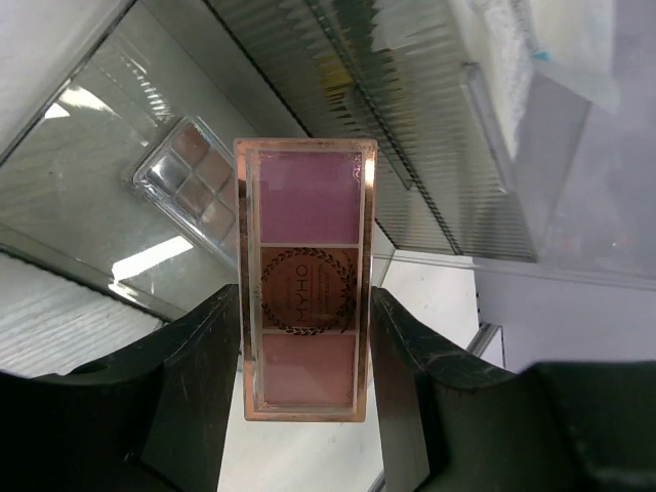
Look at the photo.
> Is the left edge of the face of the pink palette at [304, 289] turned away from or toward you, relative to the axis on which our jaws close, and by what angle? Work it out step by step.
Normal (right, down, forward): (0.02, 0.23, -0.97)
Line between the fingertips: (1.00, 0.00, 0.01)
Result: 1 deg toward.
